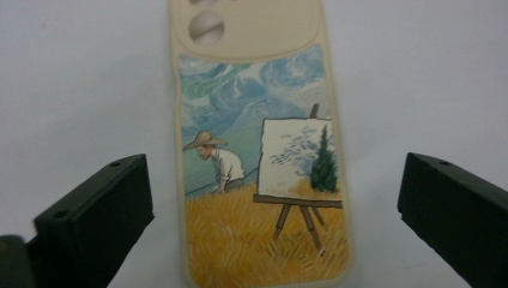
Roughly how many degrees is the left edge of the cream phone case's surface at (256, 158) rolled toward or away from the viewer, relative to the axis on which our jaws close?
toward the viewer by 2°
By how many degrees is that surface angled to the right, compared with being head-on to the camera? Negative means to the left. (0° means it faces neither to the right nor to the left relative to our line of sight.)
2
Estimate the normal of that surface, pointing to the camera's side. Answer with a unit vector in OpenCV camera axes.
x=0.03, y=-0.17, z=-0.99
